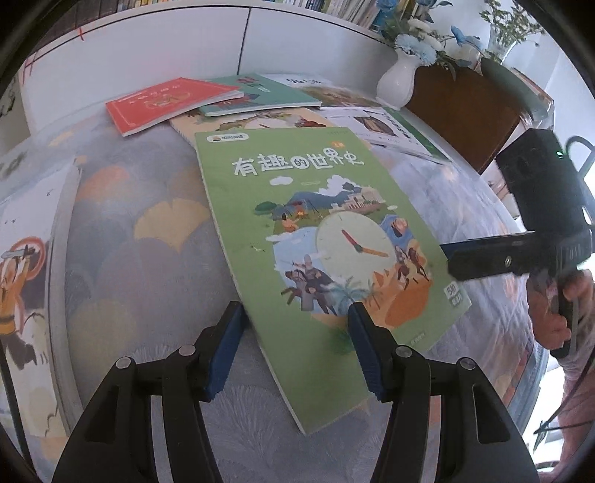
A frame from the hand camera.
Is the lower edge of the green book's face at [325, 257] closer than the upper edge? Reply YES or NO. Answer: YES
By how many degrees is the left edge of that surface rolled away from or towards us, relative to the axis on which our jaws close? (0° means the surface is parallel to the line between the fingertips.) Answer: Towards us by 12 deg.
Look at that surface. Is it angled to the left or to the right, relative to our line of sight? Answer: To the right.
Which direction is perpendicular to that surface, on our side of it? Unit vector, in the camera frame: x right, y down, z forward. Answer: [0.23, -0.51, -0.83]
